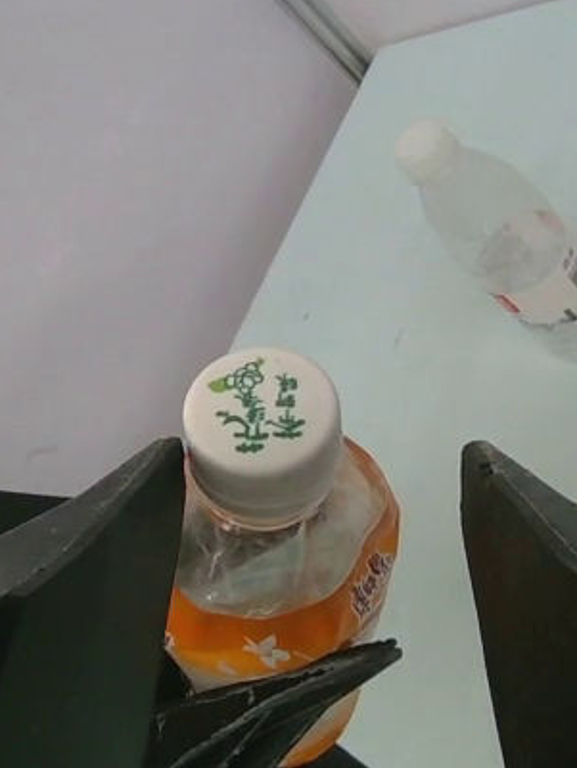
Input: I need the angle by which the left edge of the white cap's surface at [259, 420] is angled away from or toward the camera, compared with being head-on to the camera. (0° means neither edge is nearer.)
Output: 7 degrees away
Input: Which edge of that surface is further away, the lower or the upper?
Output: Upper
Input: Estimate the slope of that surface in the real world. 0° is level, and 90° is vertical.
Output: 40 degrees
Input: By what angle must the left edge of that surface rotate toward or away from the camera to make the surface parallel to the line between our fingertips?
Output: Turn it 1 degree toward the camera
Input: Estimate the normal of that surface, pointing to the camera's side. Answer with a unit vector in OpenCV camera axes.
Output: (-0.07, -0.53, -0.85)
